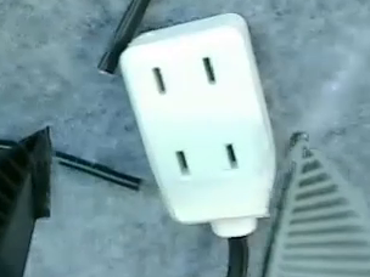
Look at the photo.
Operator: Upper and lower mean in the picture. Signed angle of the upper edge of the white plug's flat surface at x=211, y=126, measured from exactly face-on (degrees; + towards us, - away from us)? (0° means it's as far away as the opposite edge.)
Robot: 20
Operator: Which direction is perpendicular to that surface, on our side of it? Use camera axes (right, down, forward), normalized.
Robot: (-0.11, 0.35, -0.93)
